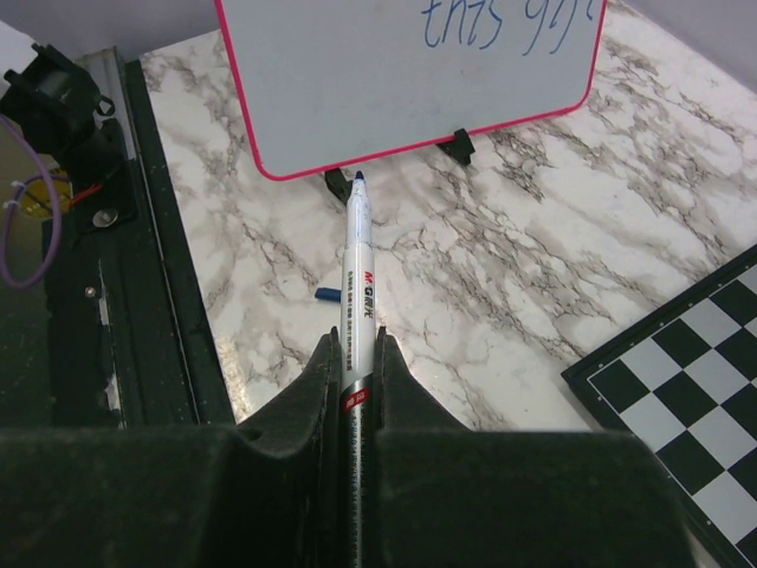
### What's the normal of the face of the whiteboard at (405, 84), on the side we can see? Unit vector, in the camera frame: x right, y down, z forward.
x=0.37, y=0.54, z=-0.76

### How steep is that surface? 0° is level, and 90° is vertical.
71 degrees.

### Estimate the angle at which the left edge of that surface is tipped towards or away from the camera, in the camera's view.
25 degrees towards.

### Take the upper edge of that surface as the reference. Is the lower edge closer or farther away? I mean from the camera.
Farther away.

